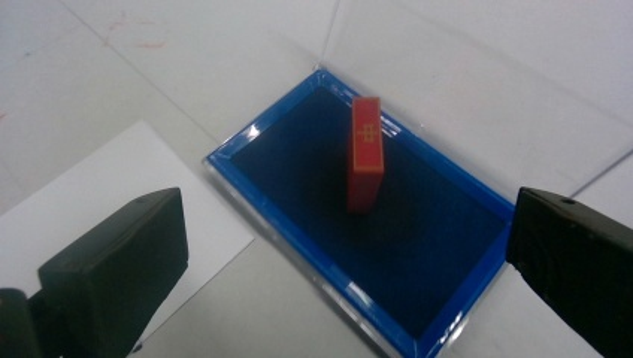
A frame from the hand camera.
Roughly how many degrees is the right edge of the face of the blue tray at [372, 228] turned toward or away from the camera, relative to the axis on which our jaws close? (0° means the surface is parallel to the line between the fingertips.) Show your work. Normal (right, down, forward): x=-0.03, y=-0.43, z=-0.90
Line between the fingertips: x=1.00, y=0.01, z=0.01
Result: 2 degrees toward
